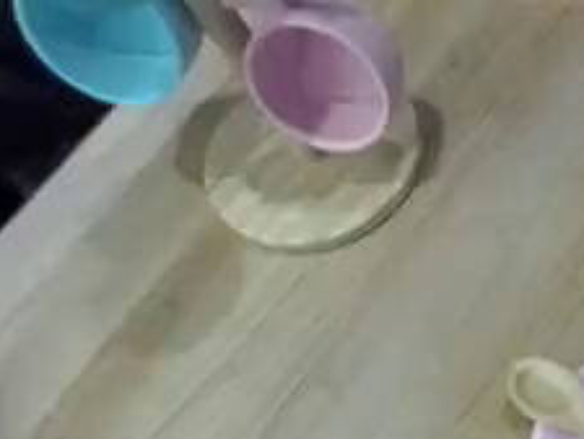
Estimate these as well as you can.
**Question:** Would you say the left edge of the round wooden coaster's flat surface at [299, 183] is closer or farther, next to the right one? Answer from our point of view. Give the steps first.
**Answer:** Normal (right, down, forward): x=-0.43, y=-0.54, z=-0.73
Result: farther

